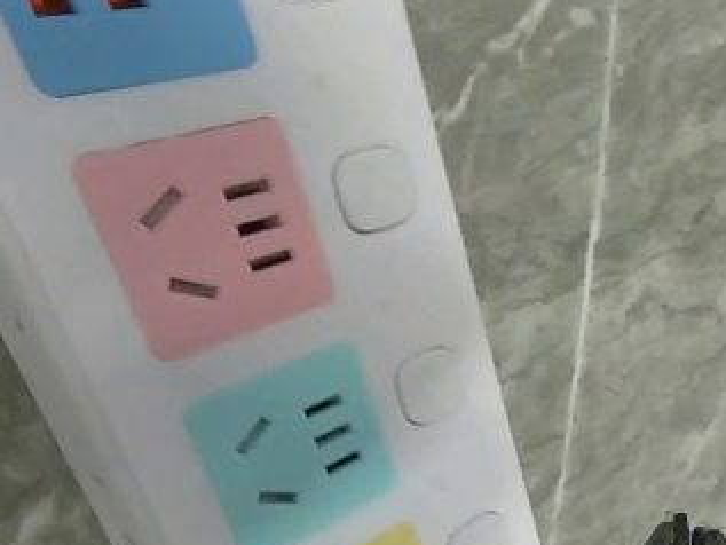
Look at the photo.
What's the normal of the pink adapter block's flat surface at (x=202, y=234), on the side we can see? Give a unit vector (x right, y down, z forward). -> (0.51, 0.08, -0.86)
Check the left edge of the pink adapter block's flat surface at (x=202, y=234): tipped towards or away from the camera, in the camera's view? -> towards
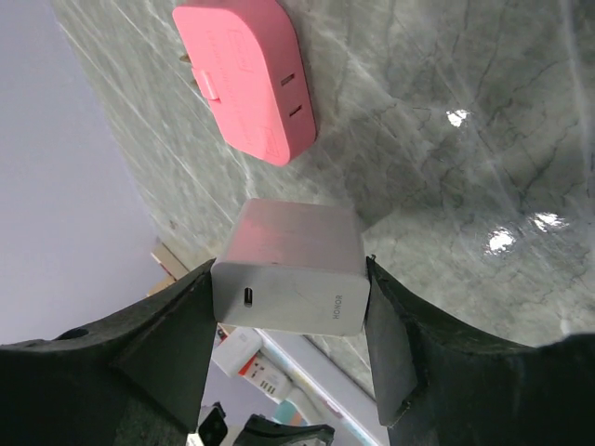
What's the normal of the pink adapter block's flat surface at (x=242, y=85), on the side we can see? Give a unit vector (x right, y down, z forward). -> (-0.66, 0.65, -0.39)
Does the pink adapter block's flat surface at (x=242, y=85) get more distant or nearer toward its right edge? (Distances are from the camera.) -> nearer
